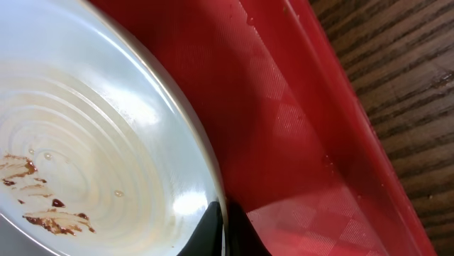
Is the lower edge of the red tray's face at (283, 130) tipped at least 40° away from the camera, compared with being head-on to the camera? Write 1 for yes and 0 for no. 0
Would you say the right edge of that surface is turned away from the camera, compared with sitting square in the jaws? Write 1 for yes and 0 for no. 0
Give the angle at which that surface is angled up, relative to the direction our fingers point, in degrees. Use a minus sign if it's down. -1
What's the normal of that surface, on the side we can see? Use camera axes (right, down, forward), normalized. x=-0.27, y=0.41, z=-0.87
